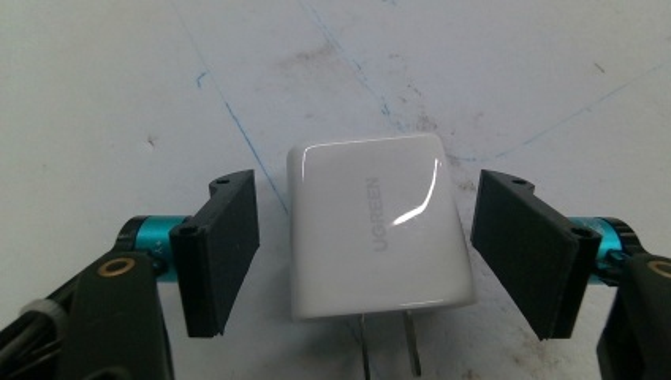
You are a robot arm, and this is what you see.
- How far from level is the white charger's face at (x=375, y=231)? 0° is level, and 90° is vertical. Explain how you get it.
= Normal (right, down, forward): (-0.02, -0.36, -0.93)
Up: (-0.02, -0.39, -0.92)
Result: 2°.
